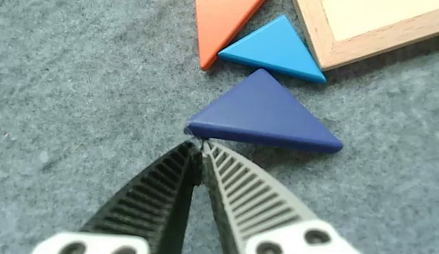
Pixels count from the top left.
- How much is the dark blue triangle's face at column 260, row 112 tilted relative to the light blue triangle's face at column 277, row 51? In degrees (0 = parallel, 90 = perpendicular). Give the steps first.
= Normal (right, down, forward): x=0.12, y=-0.42, z=-0.90
Other normal: x=-0.08, y=-0.09, z=-0.99
Result: 23°
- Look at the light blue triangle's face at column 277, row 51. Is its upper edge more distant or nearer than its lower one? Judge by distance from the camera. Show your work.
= Normal (right, down, forward): x=-0.08, y=-0.09, z=-0.99
Result: more distant
